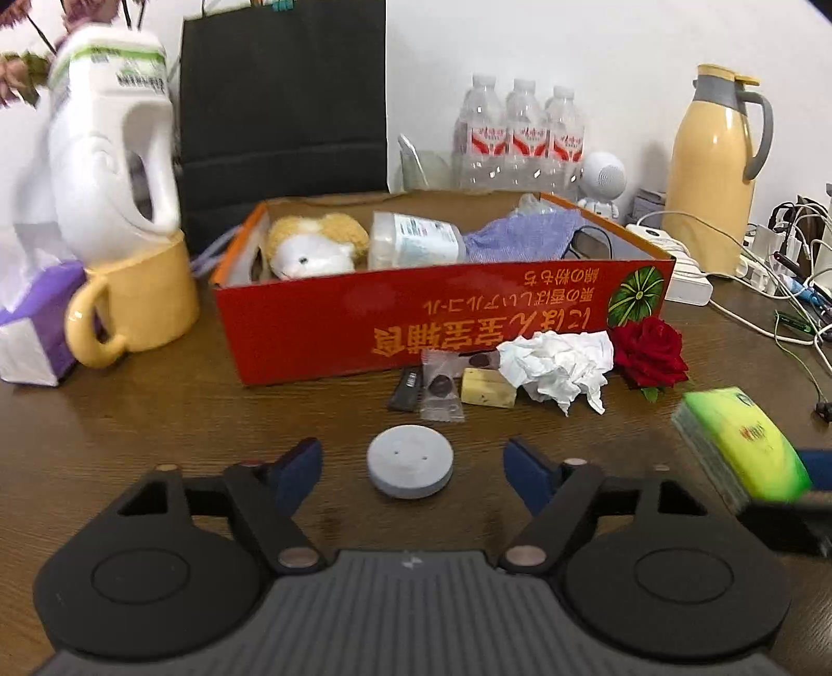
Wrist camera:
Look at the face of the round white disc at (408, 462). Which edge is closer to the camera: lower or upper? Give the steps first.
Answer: Normal (right, down, forward): x=0.02, y=-0.83, z=-0.56
Result: Lower.
